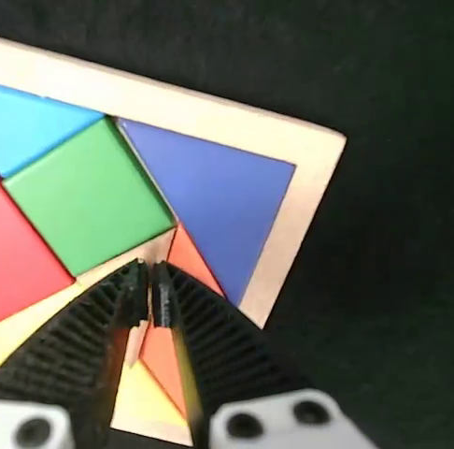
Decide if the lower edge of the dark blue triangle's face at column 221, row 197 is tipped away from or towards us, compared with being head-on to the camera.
away
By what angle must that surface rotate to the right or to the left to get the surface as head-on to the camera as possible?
turn it 3° left
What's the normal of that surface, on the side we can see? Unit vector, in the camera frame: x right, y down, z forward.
(0.06, 0.41, -0.91)
